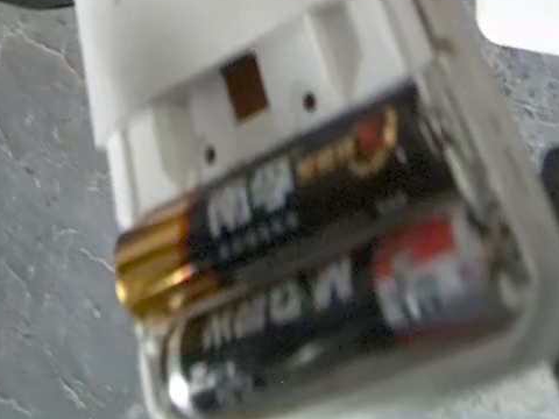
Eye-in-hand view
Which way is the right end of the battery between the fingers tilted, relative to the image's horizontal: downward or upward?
Up
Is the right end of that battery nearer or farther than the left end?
Nearer
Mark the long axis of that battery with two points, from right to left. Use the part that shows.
<435, 128> and <115, 285>
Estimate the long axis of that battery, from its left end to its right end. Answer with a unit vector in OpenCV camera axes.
x=0.81, y=-0.34, z=-0.48
